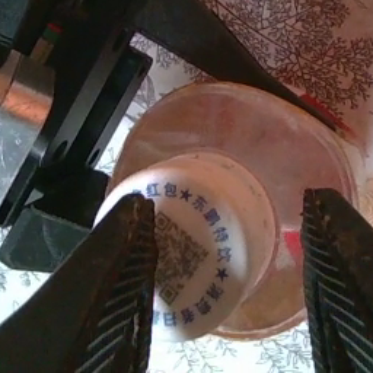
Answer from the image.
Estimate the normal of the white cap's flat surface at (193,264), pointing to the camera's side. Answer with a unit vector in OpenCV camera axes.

[-0.31, 0.16, -0.94]

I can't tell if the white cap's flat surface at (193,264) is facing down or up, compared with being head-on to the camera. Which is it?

down

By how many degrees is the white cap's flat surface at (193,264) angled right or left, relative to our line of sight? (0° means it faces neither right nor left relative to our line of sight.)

left by 18°

